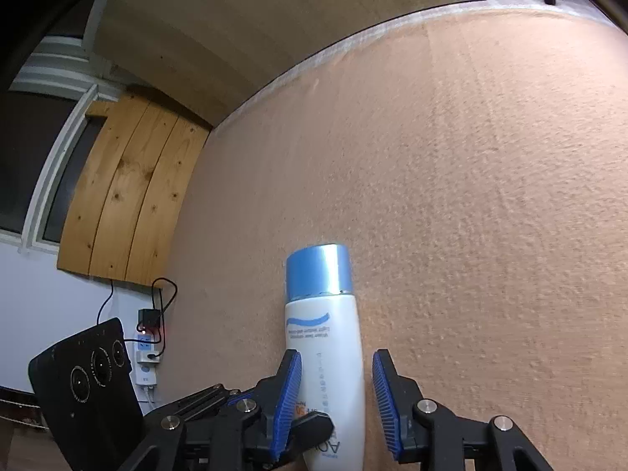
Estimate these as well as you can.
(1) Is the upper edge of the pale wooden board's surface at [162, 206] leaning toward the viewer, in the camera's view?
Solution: No.
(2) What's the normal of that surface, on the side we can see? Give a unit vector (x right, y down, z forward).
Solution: [0.53, -0.12, -0.84]
